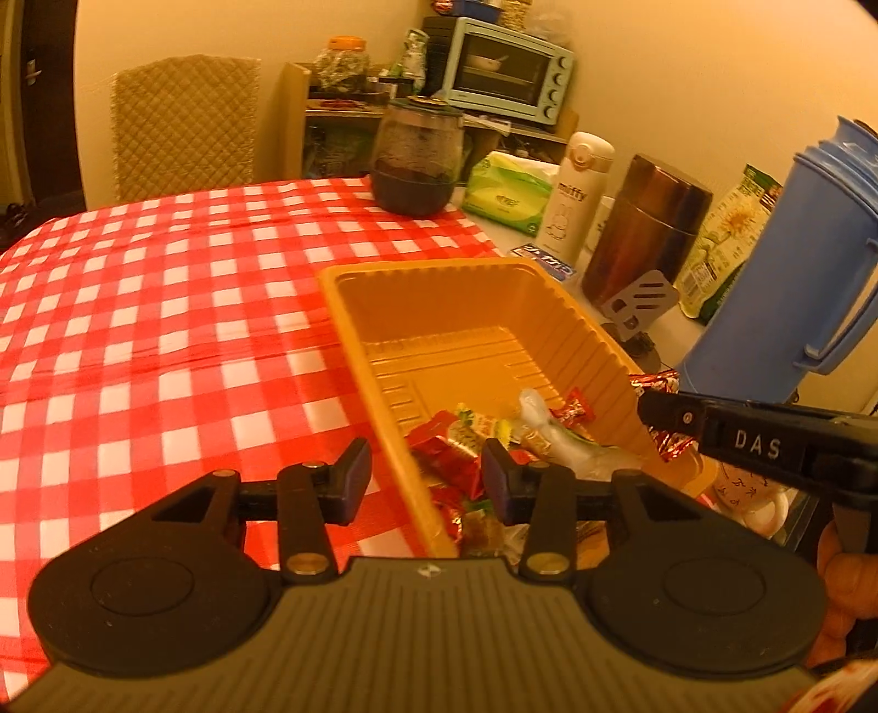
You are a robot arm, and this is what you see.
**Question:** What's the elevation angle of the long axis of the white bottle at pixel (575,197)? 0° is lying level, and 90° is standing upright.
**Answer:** 88°

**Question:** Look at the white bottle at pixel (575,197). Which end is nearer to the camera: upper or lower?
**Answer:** Upper

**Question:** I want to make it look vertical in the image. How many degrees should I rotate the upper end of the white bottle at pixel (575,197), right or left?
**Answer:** Turn it left by 18°

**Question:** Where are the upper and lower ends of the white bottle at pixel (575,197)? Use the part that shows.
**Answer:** (595,135) and (554,258)

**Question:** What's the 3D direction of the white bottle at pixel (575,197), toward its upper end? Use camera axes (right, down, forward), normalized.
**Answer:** [0.18, -0.73, -0.66]

